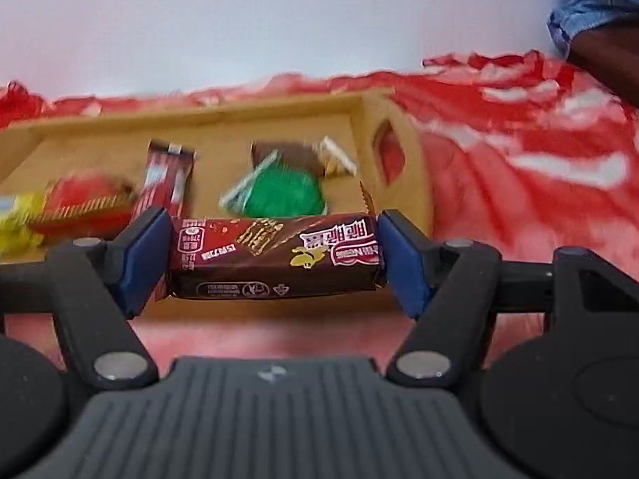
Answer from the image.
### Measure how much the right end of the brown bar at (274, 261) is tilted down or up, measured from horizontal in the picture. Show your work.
Ends: right (381, 255); left (166, 262)
Result: 2 degrees up.

